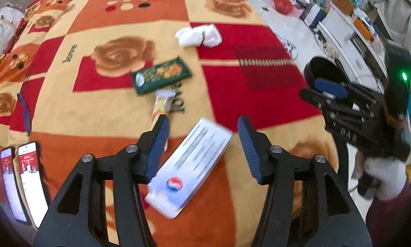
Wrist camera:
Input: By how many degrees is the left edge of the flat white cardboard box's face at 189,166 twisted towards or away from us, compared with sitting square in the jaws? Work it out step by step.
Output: Normal (right, down, forward): x=-0.01, y=-0.39, z=-0.92
Line between the fingertips: x=1.00, y=0.00, z=0.03
Result: Away from us by 2°
